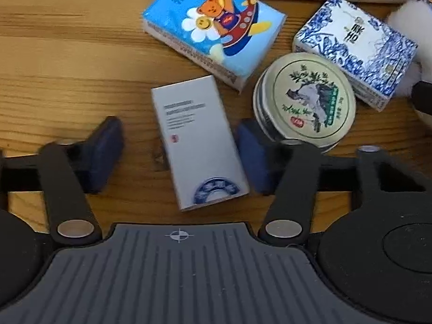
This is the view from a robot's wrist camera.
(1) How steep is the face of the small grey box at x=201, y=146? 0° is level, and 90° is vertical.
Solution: 4°.
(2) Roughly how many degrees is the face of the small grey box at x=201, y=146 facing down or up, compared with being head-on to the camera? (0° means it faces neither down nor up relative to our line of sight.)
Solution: Up by 13°.
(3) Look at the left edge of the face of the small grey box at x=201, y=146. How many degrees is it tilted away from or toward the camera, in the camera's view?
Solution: Toward the camera by 5°.
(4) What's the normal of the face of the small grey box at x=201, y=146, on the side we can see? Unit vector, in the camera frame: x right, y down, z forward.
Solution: x=0.13, y=-0.19, z=-0.97
